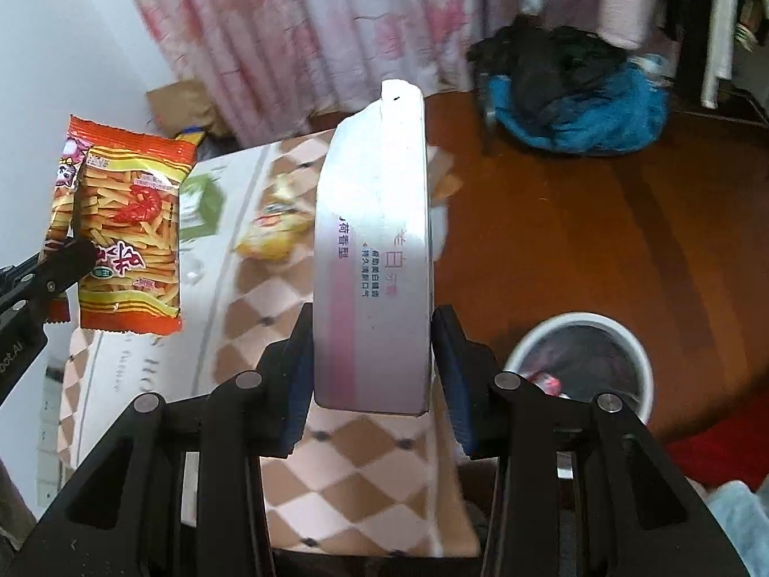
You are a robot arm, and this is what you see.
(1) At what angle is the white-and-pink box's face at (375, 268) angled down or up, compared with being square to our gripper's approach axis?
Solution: Up by 24°
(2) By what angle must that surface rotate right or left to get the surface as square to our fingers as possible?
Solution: Turn it right by 11°
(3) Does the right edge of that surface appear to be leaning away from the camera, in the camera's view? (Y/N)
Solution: N
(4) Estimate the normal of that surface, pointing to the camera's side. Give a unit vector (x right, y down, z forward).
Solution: x=-0.15, y=0.02, z=-0.99
